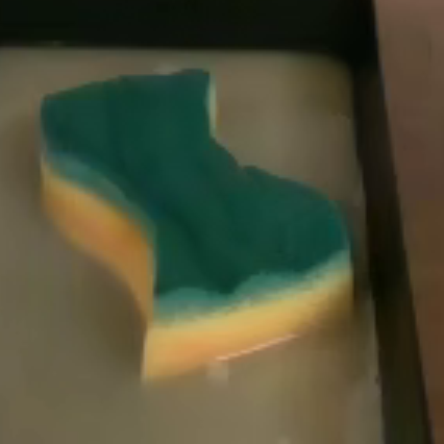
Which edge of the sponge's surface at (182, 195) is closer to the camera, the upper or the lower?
lower
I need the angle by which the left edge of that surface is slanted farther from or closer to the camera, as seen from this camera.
farther by 5°
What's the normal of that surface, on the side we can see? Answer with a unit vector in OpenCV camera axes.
(-0.03, -0.72, -0.69)
